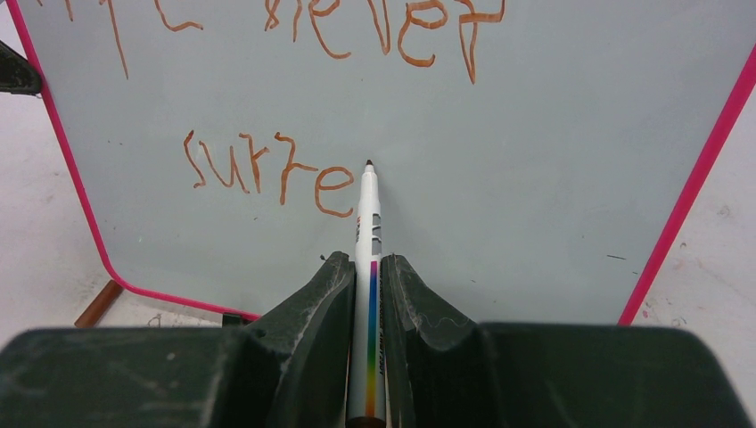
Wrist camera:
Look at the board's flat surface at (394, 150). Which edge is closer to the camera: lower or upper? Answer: Upper
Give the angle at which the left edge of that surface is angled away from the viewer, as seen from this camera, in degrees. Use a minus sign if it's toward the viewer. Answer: 11
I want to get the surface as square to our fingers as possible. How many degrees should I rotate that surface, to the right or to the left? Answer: Turn it right by 14 degrees
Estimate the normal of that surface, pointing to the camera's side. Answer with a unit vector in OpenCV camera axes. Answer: x=-0.21, y=0.47, z=-0.86
